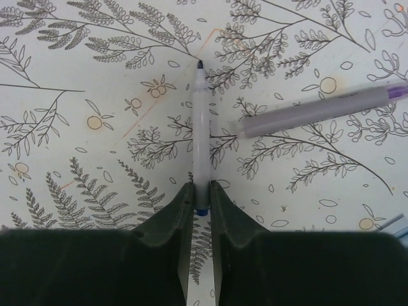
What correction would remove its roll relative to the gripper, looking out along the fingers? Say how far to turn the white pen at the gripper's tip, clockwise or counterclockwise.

0°.

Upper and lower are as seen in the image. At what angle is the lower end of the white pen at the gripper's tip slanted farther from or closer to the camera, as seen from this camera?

5° farther from the camera.

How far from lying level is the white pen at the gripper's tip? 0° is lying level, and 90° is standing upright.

4°.

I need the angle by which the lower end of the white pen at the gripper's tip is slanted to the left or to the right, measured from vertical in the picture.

0°.

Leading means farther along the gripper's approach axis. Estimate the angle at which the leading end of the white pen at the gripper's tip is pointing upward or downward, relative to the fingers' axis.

48° upward.

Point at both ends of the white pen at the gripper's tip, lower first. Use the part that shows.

(201, 215) and (201, 60)

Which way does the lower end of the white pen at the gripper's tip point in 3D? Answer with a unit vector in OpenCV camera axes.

x=0.00, y=0.99, z=0.13

